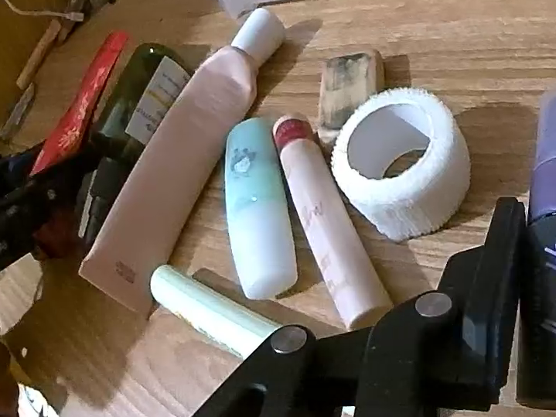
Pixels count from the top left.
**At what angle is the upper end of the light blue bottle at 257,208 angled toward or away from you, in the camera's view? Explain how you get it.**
Ends: upper 249,118; lower 272,297
Axis, lower to upper (right, down, forward): [-0.12, -0.80, 0.59]
Result: 38° away from me

